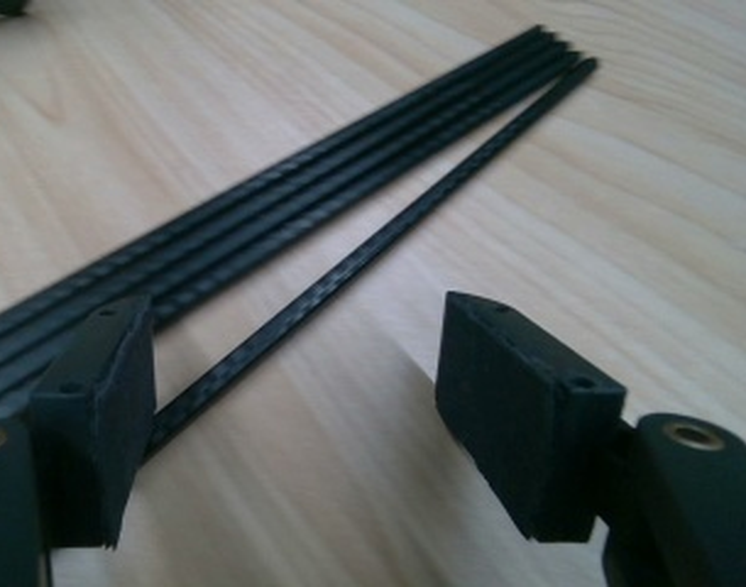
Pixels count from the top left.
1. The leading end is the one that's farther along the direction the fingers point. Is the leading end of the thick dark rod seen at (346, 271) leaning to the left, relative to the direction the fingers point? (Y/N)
N
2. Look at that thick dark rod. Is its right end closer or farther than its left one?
farther
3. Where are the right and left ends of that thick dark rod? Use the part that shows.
(594, 61) and (136, 449)
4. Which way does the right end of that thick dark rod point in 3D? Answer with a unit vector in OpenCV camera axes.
(0.66, -0.60, 0.46)
